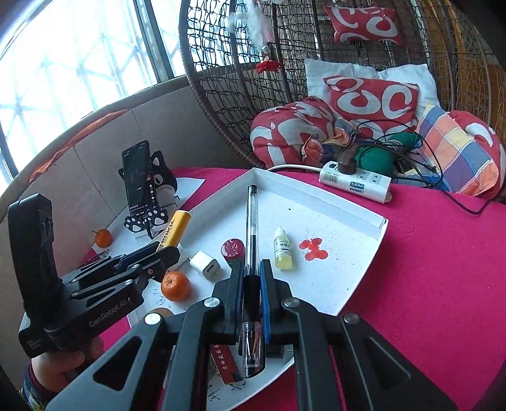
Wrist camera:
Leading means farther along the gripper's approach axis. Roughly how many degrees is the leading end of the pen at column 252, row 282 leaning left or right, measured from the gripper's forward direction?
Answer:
0 deg
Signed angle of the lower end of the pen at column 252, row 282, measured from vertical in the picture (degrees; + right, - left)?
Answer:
0
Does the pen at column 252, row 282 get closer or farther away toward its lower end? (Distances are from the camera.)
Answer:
Closer
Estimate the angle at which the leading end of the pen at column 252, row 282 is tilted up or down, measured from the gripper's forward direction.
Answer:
Up by 34 deg
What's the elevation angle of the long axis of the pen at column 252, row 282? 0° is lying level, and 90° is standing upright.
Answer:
6 deg
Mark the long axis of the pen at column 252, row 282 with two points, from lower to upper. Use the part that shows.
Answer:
column 252, row 377 and column 252, row 184
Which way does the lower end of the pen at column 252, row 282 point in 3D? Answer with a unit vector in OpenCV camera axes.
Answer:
(0.00, 0.73, -0.69)
